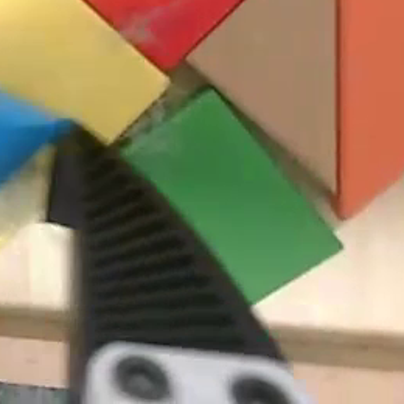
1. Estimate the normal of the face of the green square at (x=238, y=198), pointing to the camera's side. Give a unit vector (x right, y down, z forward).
x=0.04, y=0.34, z=-0.94
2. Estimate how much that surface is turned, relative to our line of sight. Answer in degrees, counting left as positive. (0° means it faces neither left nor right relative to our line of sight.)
-5
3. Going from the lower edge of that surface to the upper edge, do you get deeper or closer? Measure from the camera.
closer
